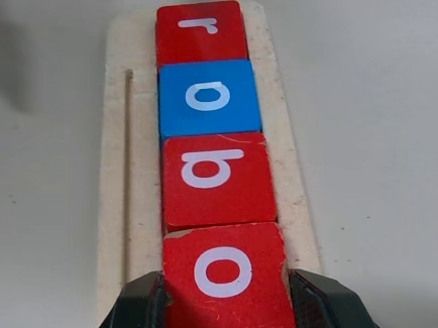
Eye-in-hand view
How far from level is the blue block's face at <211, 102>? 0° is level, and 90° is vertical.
1°.
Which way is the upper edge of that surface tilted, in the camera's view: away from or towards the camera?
Away from the camera.
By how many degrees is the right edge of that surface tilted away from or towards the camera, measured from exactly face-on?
3° towards the camera.
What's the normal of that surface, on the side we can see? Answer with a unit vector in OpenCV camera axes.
(-0.02, -0.59, -0.81)
